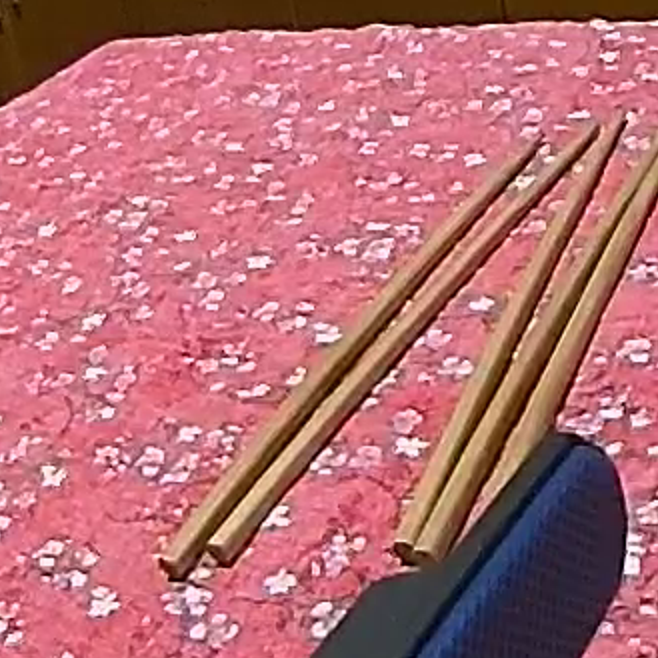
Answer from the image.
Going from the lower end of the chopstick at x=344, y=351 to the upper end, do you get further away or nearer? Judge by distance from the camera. further away
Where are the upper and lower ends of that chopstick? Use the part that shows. x=539, y=137 and x=165, y=573
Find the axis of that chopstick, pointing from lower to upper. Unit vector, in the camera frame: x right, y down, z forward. (0.52, -0.53, 0.67)
